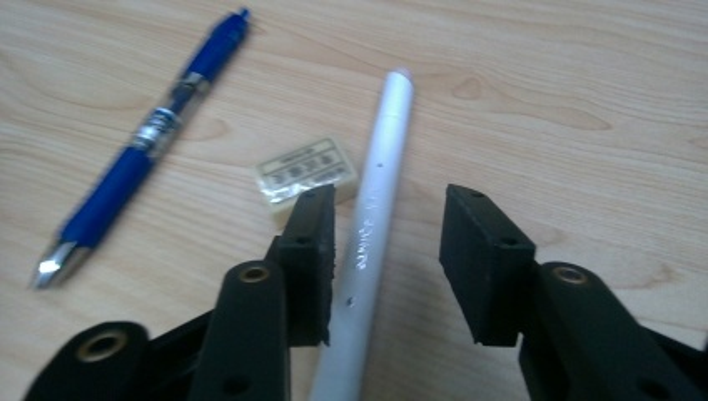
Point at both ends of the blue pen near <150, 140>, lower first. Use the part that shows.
<39, 289> and <247, 11>
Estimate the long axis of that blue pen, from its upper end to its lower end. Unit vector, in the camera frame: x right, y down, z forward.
(-0.29, 0.83, -0.48)
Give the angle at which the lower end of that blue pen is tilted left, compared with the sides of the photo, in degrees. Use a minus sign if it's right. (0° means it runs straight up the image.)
37
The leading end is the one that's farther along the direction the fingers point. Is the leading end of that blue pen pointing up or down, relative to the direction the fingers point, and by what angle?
42° up
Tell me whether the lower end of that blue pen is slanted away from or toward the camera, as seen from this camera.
toward
